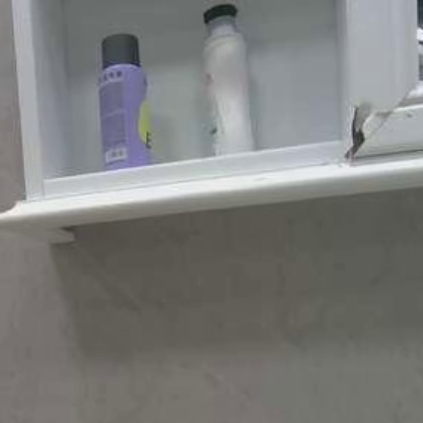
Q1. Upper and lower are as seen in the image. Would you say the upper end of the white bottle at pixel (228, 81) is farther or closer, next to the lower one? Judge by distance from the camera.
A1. Farther

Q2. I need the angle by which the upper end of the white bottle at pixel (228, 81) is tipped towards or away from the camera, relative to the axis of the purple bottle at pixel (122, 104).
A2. Towards by 2°

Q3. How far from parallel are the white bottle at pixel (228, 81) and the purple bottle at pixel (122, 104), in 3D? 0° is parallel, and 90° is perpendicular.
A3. 4°

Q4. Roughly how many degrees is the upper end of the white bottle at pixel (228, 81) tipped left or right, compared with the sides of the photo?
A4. Left by 6°

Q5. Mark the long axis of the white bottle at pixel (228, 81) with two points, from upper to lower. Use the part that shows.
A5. (220, 4) and (235, 152)

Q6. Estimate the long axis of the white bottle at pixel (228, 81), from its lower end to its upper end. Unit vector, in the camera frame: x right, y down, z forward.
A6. (-0.12, -0.97, 0.20)

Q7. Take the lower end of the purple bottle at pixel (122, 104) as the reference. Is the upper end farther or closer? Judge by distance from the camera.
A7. Farther

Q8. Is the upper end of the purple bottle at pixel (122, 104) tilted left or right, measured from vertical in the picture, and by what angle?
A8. Left by 2°

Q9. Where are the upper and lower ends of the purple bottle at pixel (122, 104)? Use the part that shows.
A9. (119, 34) and (124, 169)

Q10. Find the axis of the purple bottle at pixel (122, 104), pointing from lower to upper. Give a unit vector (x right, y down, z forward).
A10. (-0.05, -0.97, 0.22)

